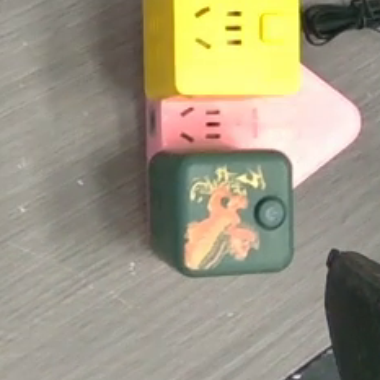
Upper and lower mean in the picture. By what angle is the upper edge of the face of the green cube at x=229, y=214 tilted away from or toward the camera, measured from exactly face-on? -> toward the camera by 6 deg
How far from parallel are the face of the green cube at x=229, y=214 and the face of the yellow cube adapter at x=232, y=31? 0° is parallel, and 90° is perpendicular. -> 1 deg
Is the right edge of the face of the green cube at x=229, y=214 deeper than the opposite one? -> yes
